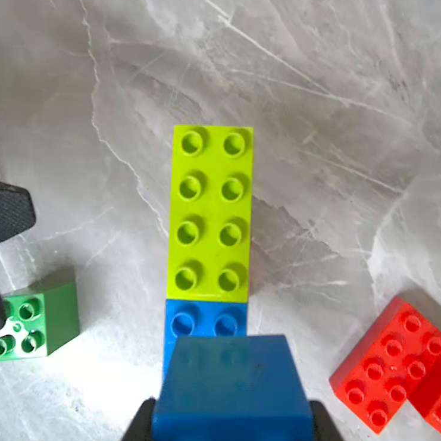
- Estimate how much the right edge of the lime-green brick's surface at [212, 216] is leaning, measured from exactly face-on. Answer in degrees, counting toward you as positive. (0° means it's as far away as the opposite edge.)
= 4
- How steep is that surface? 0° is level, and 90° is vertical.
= 2 deg
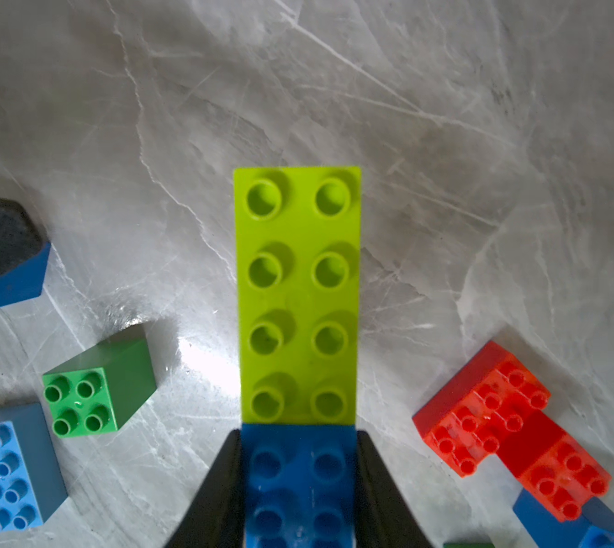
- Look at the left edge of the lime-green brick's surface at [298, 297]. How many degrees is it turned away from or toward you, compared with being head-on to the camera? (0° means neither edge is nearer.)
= 0 deg
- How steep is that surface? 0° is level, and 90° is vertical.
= 2 deg
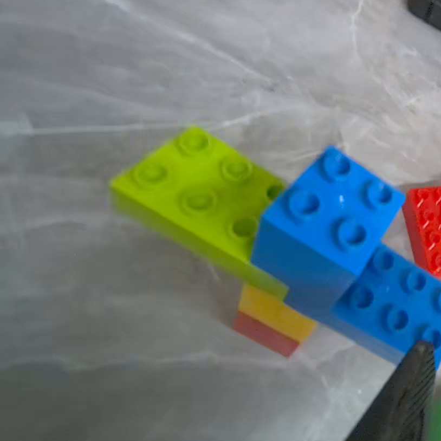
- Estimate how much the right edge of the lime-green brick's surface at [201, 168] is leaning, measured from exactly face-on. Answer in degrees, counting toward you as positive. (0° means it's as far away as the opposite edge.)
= 3
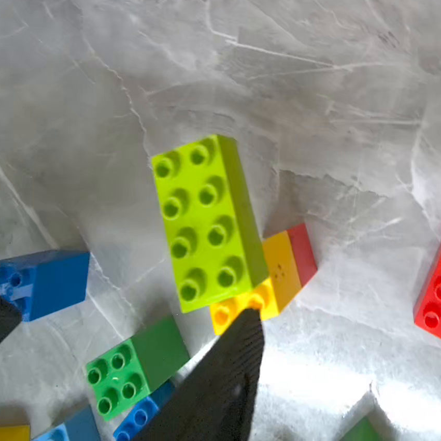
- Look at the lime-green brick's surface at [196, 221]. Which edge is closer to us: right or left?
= the right edge
